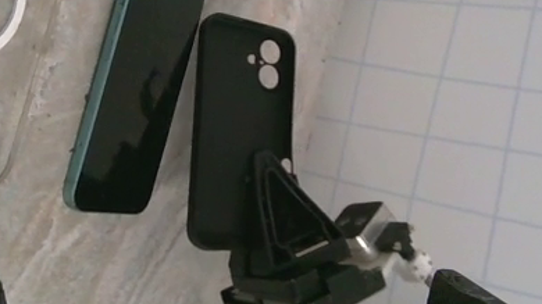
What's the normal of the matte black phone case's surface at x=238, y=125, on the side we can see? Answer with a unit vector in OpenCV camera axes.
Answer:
(0.64, -0.02, -0.77)
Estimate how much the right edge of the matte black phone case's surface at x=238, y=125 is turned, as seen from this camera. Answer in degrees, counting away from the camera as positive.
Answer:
36
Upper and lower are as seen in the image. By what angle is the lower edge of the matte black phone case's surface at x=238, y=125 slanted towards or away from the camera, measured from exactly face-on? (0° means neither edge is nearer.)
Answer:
4° towards
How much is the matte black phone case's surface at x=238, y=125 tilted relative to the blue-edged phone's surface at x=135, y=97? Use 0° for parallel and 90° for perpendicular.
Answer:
30°
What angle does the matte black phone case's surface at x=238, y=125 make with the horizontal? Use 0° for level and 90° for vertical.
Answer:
31°
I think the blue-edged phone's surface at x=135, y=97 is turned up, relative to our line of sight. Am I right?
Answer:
No
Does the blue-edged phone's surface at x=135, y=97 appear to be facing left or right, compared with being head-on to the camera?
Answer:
Right
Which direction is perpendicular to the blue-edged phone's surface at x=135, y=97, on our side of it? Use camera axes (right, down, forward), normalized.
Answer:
(0.90, 0.22, -0.38)
